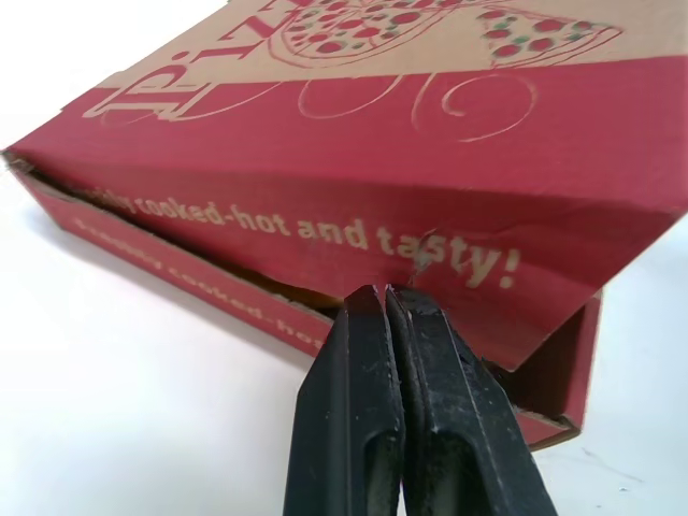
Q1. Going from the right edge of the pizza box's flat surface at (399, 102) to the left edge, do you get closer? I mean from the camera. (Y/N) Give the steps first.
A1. Normal (right, down, forward): (-0.26, -0.68, -0.69)
Result: N

